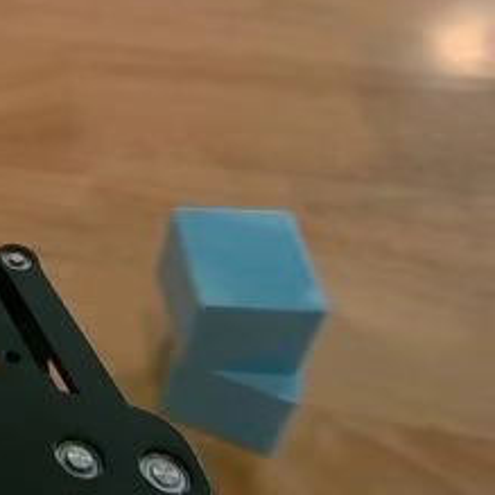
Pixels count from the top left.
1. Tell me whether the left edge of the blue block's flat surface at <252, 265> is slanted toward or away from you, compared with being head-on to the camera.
Toward me
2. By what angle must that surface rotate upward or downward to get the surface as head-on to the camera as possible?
Turn it 37 degrees downward
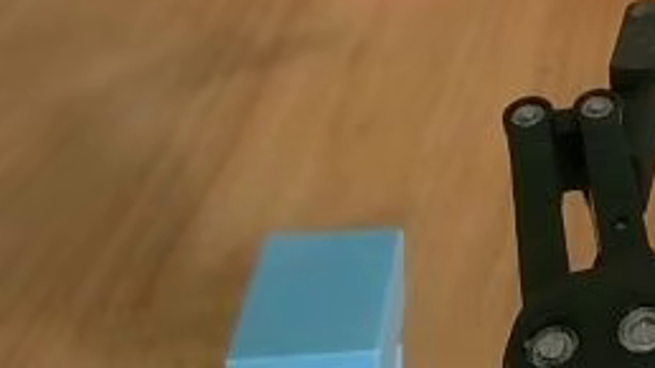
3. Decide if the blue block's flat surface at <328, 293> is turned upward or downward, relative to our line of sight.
Upward
